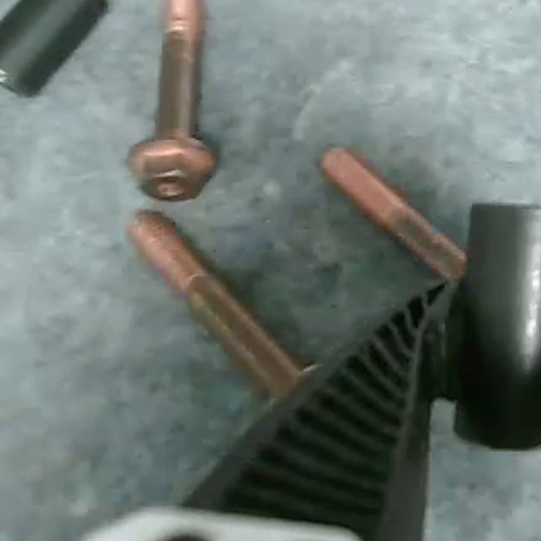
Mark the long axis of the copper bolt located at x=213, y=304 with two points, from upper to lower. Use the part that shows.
x=137, y=213 and x=286, y=393

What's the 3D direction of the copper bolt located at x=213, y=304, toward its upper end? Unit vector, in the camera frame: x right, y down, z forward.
[-0.56, -0.66, 0.50]

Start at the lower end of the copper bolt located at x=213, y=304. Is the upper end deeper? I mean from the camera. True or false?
true

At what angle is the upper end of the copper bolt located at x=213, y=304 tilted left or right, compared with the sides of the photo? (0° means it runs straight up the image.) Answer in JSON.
{"direction": "left", "degrees": 40}

